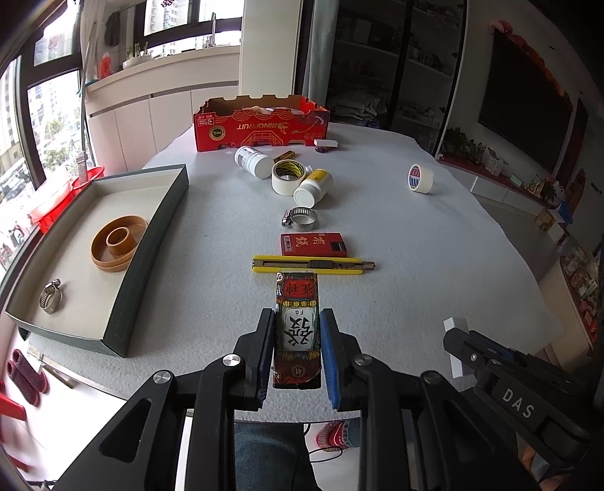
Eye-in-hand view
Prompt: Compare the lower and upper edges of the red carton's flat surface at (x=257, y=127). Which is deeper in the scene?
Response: the lower edge

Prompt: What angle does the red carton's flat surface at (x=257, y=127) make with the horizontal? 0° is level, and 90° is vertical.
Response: 88 deg

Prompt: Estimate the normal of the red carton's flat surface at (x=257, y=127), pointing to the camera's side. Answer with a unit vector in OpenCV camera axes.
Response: x=0.23, y=0.71, z=-0.67

